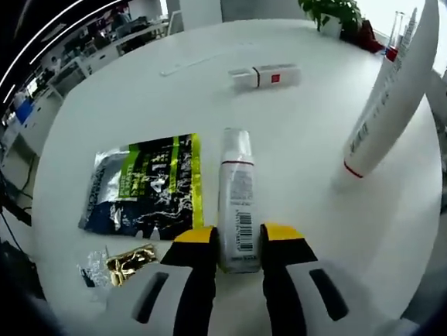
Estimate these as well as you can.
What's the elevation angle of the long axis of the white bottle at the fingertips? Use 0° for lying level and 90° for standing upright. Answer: 7°.
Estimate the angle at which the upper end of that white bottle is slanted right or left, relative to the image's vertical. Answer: Left by 1°.
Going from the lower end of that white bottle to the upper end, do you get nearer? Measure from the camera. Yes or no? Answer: No.
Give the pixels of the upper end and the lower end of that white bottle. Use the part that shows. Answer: x=236, y=128 and x=238, y=272
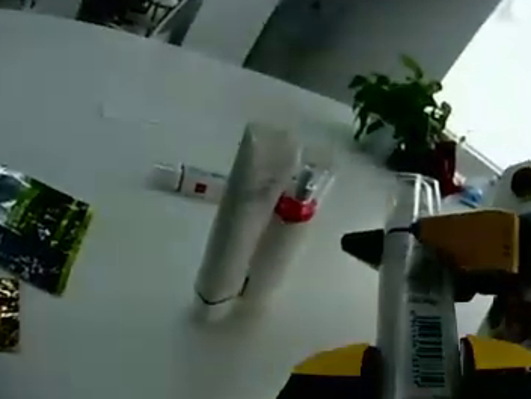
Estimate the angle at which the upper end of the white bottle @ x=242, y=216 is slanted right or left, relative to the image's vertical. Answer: Right by 21°.
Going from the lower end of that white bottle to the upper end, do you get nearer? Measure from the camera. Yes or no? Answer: Yes.
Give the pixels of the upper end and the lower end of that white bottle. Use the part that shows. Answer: x=280, y=128 and x=212, y=306
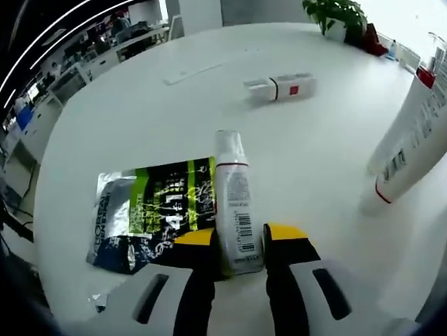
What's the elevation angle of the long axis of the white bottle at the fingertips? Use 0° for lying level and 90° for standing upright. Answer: 1°.
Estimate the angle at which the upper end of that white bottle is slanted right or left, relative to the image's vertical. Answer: Left by 7°.
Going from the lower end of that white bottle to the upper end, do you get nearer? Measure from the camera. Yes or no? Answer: No.
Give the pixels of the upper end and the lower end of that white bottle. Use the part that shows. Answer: x=226, y=130 and x=243, y=273
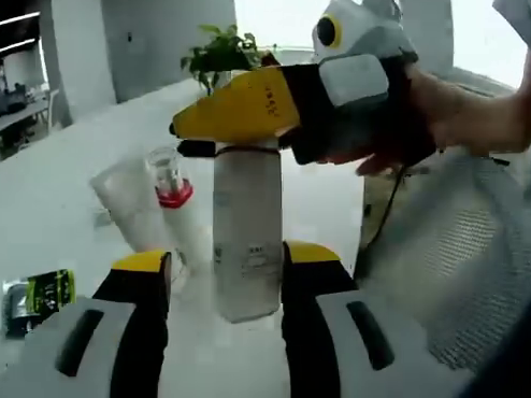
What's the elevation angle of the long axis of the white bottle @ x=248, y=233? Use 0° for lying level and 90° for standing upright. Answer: 51°.
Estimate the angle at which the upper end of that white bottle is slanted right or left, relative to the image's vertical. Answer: Left by 1°.
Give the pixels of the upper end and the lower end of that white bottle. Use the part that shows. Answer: x=244, y=143 and x=249, y=322
